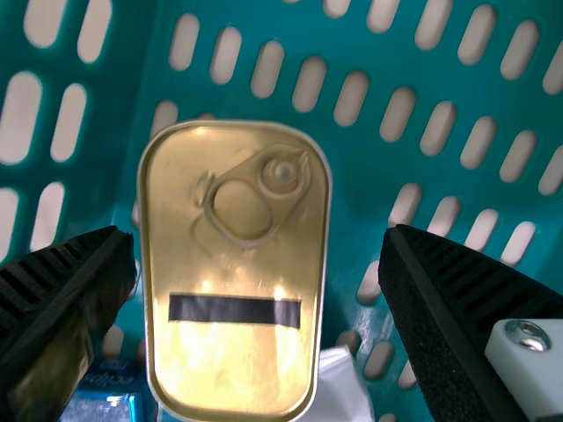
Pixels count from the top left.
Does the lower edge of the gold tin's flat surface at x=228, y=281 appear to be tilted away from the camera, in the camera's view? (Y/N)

Y

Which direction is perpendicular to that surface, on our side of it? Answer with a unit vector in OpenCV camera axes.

[-0.05, 0.15, -0.99]

